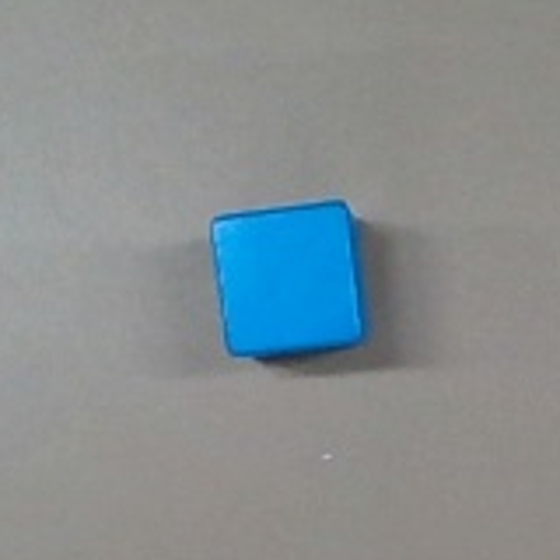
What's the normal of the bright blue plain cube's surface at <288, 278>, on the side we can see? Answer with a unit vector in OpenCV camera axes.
[-0.08, -0.03, -1.00]
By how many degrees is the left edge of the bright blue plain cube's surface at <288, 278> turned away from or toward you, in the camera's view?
4 degrees away
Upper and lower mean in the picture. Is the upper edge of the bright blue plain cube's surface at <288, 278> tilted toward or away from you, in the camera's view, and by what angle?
2 degrees away
